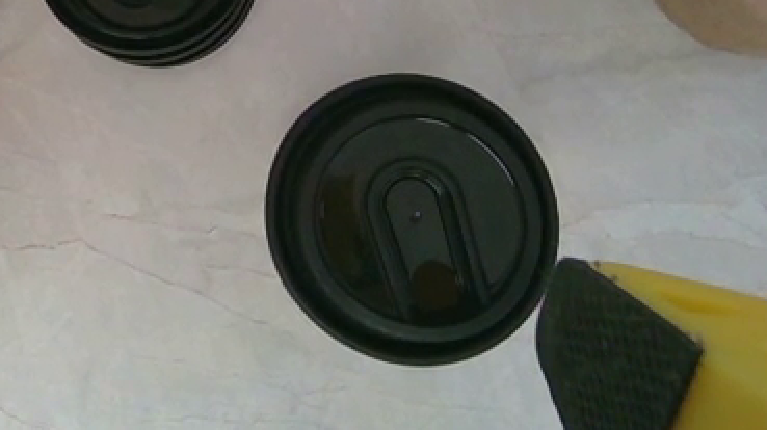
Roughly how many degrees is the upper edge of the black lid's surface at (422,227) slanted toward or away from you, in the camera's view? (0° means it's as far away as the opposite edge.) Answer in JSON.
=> {"direction": "toward", "degrees": 1}
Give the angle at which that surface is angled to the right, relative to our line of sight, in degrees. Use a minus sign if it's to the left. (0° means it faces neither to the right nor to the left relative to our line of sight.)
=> 11
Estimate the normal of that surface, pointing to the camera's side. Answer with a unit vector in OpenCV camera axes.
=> (0.16, 0.00, -0.99)
